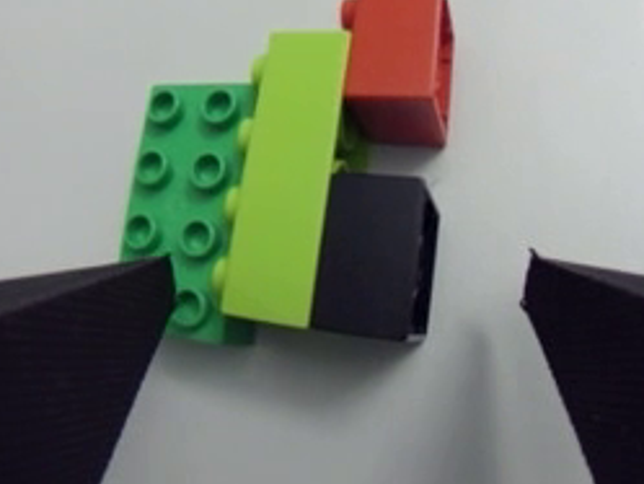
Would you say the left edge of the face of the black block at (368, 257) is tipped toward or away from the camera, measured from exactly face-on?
Away from the camera.

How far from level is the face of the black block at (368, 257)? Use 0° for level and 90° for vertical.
5 degrees.

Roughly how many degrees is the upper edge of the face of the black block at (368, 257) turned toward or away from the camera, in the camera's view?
6 degrees away from the camera.

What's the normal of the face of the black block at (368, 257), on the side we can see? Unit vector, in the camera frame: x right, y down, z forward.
(-0.35, -0.12, -0.93)

